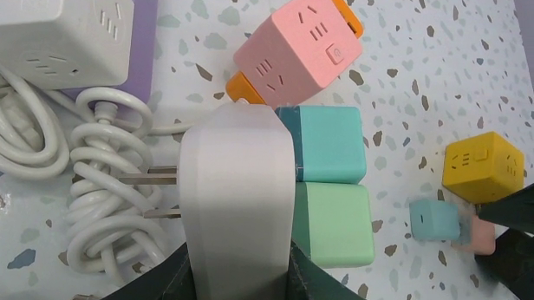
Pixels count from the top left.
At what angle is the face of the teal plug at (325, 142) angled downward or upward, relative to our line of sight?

24° upward

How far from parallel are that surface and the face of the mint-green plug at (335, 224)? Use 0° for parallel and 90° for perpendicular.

4°

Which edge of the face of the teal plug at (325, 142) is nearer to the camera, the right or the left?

the left edge

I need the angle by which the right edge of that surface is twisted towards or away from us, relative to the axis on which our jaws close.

3° away from us

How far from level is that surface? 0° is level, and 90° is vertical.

24°

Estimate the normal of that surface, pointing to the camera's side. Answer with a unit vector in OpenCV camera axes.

x=0.09, y=-0.38, z=-0.92

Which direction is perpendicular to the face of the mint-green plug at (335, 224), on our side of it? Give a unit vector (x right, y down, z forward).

x=0.15, y=-0.38, z=-0.91

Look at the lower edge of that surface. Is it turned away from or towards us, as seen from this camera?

towards us

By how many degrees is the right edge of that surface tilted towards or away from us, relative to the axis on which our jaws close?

7° away from us

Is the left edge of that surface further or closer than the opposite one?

closer

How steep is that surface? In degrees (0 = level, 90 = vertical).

20°

